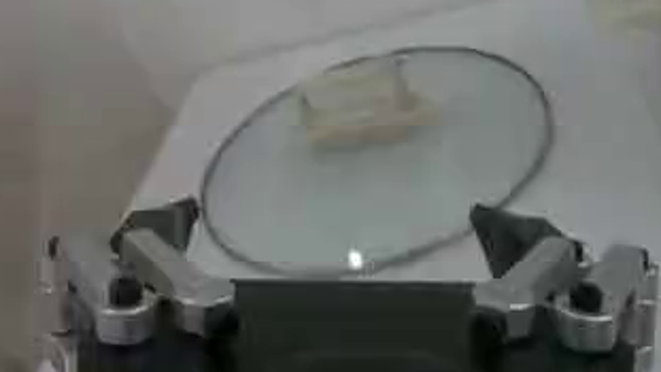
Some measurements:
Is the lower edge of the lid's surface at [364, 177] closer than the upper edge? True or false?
true
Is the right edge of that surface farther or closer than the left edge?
closer
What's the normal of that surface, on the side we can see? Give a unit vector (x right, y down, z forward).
x=-0.32, y=-0.74, z=-0.60
